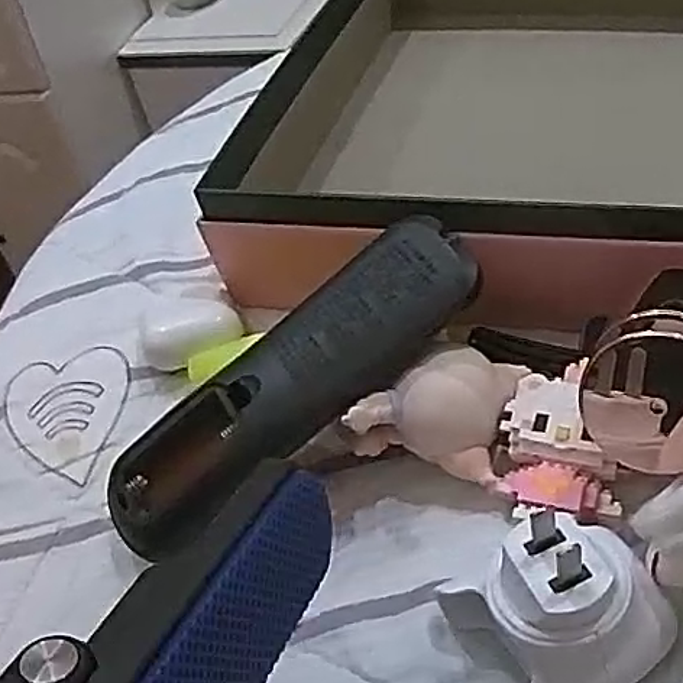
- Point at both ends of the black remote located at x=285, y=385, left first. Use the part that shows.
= x=118, y=533 and x=458, y=240
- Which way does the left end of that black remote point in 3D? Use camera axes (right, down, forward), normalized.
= [-0.77, 0.64, -0.01]
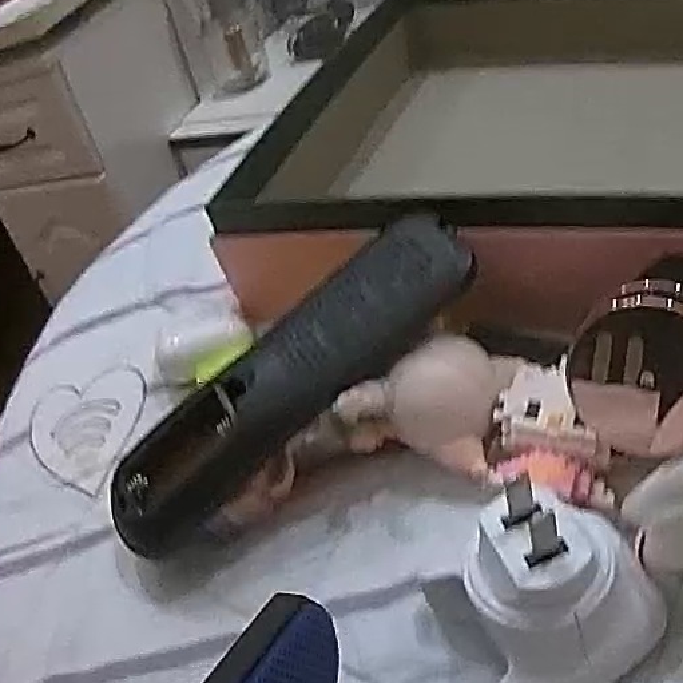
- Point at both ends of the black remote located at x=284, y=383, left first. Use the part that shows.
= x=119, y=538 and x=461, y=236
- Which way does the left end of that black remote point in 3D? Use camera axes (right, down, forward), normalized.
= [-0.77, 0.63, 0.01]
